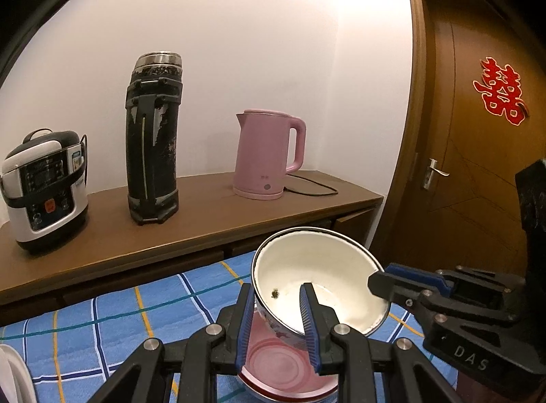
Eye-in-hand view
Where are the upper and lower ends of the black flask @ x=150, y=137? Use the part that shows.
x=161, y=51 and x=154, y=224
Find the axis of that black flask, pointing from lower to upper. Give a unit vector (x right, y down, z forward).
x=0.14, y=-0.93, z=-0.33
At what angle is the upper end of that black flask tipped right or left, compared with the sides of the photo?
Right by 2°.
